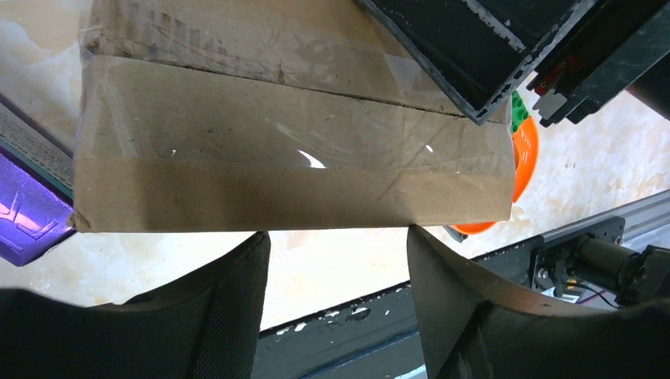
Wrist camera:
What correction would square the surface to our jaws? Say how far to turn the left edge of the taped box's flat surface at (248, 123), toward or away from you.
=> Turn it away from me by 23°.
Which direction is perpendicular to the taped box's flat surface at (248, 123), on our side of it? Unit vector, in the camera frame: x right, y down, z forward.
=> [0.37, 0.10, -0.92]
